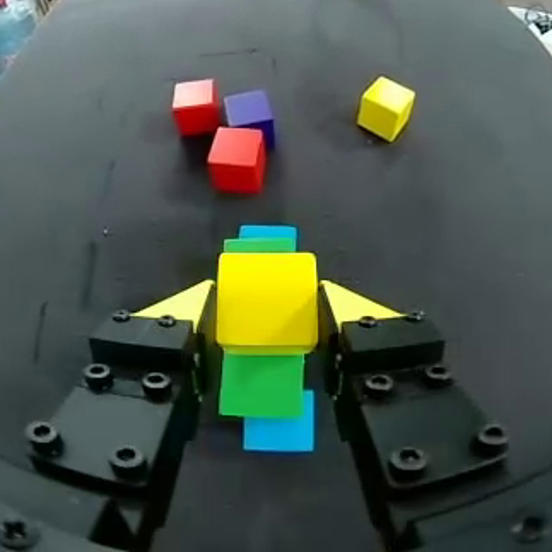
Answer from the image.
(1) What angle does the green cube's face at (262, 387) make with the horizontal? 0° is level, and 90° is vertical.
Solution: 0 degrees.
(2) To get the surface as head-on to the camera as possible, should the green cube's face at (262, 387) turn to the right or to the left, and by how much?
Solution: Turn it right by 4 degrees.
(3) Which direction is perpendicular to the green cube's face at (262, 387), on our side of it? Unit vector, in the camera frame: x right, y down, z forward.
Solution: (-0.03, -0.33, -0.94)
